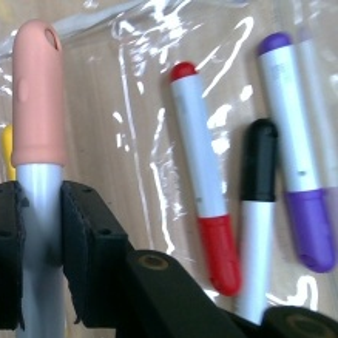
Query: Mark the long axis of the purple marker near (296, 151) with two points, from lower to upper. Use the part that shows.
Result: (322, 272) and (271, 35)
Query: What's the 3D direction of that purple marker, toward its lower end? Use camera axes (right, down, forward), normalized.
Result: (0.18, 0.98, 0.01)
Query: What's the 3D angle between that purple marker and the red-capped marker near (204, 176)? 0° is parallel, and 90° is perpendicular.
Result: 1°
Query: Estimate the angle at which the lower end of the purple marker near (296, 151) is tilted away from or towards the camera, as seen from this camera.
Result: Away by 1°
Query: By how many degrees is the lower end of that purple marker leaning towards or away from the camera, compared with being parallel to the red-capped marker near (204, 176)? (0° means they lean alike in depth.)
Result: Towards by 1°
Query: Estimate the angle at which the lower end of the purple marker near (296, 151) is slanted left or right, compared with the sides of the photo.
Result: Right by 12°
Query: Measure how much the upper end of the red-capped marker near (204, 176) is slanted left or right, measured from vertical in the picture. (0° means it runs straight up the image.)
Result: Left by 12°
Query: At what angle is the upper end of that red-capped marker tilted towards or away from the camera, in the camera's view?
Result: Towards by 4°
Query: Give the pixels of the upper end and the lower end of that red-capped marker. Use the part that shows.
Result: (180, 63) and (229, 295)
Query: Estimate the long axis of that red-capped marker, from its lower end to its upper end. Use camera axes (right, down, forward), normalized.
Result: (-0.20, -0.98, -0.03)
